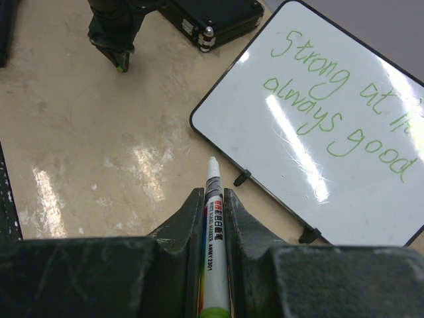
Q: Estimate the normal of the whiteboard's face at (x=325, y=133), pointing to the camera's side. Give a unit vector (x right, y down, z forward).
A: (-0.20, -0.06, -0.98)
